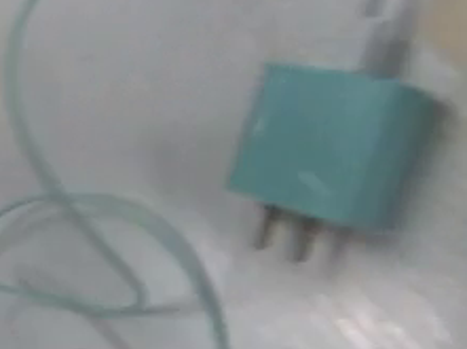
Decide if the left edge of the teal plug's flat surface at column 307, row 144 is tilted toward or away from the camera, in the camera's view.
away
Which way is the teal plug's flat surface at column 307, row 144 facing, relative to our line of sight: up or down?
up
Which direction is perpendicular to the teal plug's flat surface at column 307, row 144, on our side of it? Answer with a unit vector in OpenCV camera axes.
x=-0.48, y=-0.13, z=-0.87
